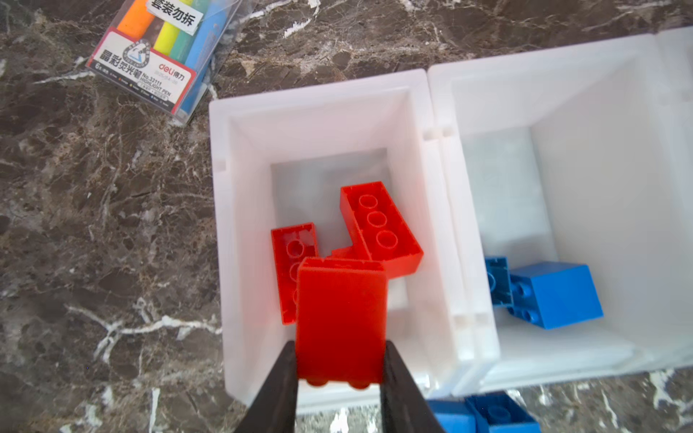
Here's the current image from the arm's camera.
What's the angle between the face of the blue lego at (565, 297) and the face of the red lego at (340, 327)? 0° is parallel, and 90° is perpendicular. 9 degrees
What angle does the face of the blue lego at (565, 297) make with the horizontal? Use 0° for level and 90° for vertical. 1 degree
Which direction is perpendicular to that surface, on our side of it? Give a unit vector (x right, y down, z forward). x=-0.02, y=-0.11, z=-0.99
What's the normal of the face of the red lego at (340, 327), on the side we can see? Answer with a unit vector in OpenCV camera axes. x=-0.03, y=0.05, z=-1.00
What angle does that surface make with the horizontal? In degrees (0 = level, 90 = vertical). 10 degrees
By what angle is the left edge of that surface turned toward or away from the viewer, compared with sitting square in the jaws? away from the viewer by 5 degrees
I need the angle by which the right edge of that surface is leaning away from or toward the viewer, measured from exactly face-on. toward the viewer by 4 degrees
